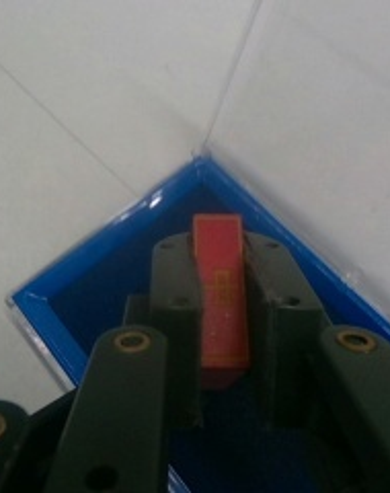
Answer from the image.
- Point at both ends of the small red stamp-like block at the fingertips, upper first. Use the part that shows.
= [220, 214] and [226, 389]
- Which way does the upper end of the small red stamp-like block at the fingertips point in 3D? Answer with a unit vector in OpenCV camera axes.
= [0.00, -0.87, 0.50]
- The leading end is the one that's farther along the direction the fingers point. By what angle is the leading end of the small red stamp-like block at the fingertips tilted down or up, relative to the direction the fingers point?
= 42 deg up
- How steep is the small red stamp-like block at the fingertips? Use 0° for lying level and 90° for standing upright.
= 6 deg
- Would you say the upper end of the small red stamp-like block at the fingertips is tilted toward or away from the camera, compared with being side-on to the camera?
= away from the camera
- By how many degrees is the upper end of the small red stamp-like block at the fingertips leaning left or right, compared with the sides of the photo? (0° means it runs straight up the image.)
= 2 deg left
